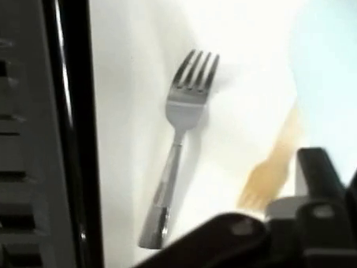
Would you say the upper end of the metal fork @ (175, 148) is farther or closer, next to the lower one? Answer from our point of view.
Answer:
Closer.
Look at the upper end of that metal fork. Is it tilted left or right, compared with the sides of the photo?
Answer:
Right.
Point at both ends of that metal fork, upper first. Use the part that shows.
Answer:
(201, 50) and (149, 249)
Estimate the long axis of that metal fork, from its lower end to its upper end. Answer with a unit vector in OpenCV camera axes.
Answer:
[0.19, -0.74, -0.64]
